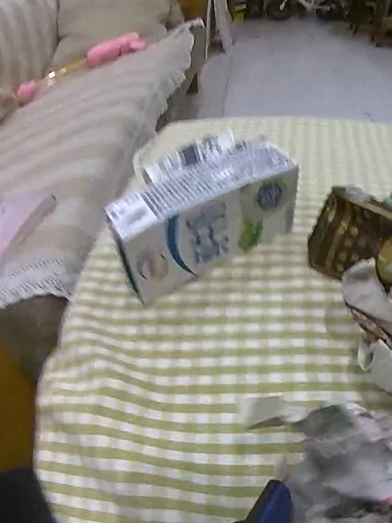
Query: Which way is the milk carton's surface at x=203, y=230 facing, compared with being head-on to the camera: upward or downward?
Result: Downward
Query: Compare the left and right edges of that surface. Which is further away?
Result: The right edge
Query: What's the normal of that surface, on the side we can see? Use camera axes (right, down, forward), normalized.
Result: [0.45, 0.54, -0.71]
